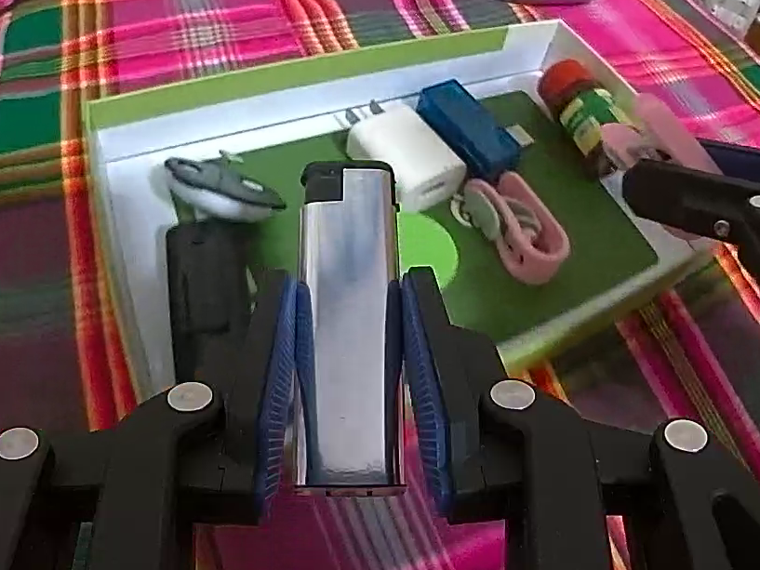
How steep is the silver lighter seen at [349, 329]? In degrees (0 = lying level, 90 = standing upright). 13 deg.
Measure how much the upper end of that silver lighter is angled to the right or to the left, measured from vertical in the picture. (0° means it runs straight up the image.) 0 deg.
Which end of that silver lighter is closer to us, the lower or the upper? The lower end.
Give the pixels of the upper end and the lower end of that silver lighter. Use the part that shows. [349, 162] and [349, 495]
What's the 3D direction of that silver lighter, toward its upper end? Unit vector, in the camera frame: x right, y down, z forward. (-0.02, -0.95, 0.30)
